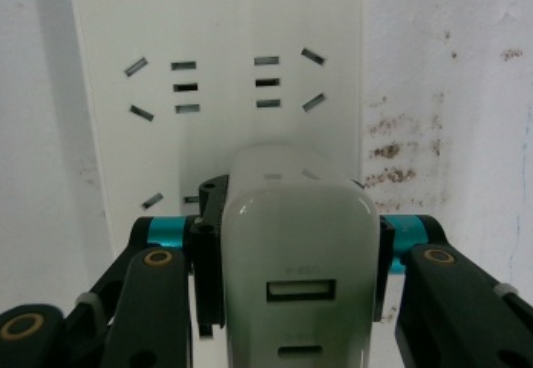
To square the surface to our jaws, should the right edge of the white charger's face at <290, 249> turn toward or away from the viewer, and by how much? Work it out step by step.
Normal (right, down, forward): (0.10, 0.26, -0.96)
Line between the fingertips: (1.00, 0.01, 0.08)
Result: Turn it 2° toward the viewer.
